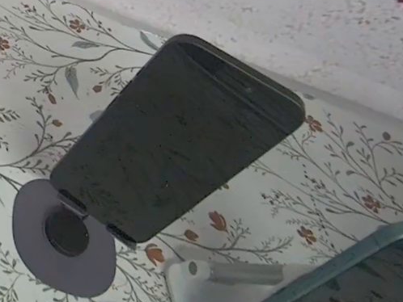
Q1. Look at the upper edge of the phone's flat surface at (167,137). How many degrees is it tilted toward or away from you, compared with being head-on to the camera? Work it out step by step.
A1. Normal (right, down, forward): x=-0.13, y=0.61, z=-0.78
Result: Toward me by 38 degrees.

